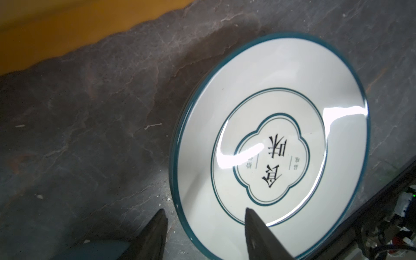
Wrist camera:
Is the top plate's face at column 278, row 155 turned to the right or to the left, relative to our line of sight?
right
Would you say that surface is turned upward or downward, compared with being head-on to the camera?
down
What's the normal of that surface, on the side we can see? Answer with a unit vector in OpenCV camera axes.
(0.24, 0.14, -0.96)
